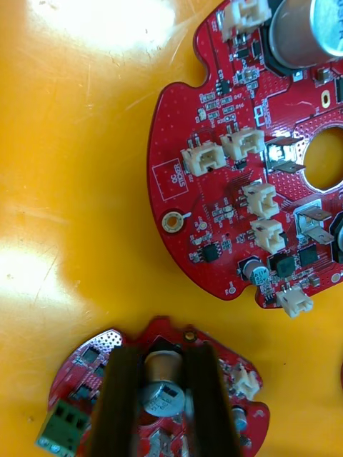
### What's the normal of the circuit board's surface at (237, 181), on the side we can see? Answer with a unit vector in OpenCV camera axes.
(0.24, 0.34, -0.91)

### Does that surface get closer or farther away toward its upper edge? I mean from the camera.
Closer

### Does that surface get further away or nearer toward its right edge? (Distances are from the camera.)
Further away

